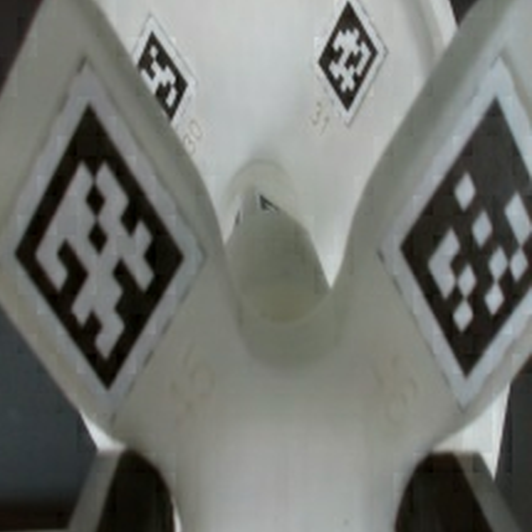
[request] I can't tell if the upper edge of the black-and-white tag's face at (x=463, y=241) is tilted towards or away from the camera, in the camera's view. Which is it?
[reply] towards the camera
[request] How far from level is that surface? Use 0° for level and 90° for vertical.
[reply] 3°
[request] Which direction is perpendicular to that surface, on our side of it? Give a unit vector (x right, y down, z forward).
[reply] (0.03, 0.36, -0.93)
